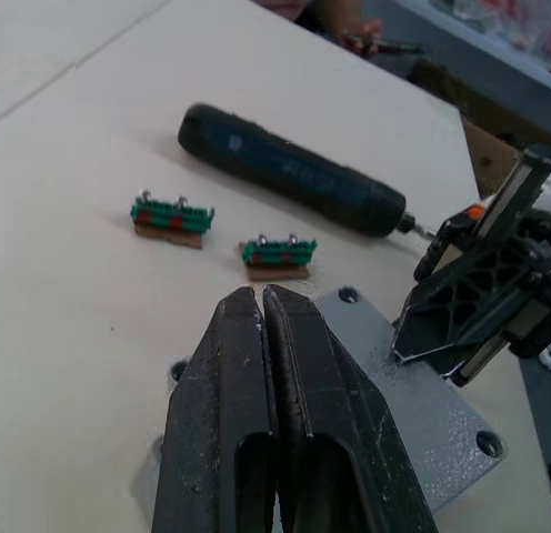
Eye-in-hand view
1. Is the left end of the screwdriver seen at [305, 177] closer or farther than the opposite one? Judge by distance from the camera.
closer
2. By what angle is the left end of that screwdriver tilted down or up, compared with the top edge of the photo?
up by 24°
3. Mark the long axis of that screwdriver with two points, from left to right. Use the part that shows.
[182, 122] and [434, 236]
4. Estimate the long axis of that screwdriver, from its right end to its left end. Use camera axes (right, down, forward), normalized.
(-0.89, -0.37, -0.25)
